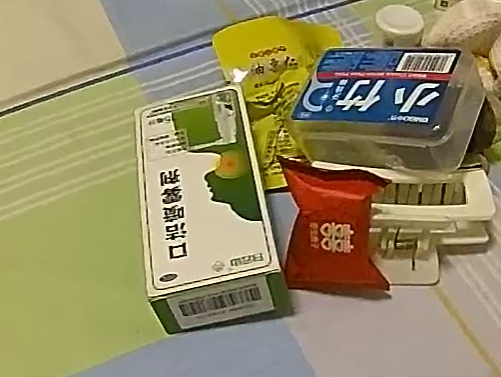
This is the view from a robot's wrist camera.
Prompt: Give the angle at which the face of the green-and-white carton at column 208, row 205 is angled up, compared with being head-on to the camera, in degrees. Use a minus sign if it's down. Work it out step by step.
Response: Normal (right, down, forward): (-0.16, -0.62, -0.77)
Result: 38

